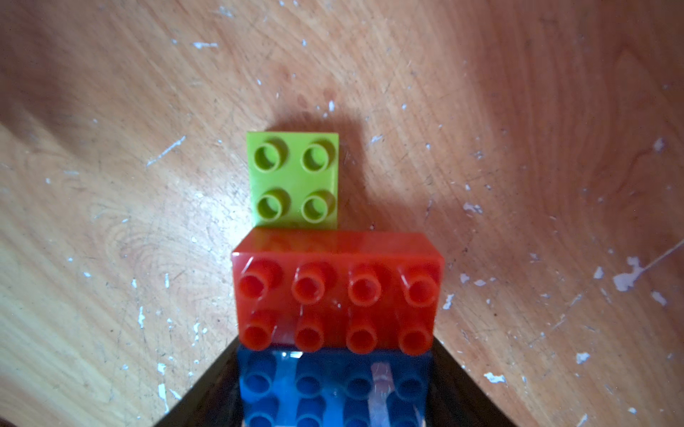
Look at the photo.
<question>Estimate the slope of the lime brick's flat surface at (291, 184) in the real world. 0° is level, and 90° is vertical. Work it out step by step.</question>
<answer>Normal (right, down, forward): x=0.02, y=0.28, z=-0.96
Up: x=0.01, y=0.29, z=-0.96
Result: 1 degree</answer>
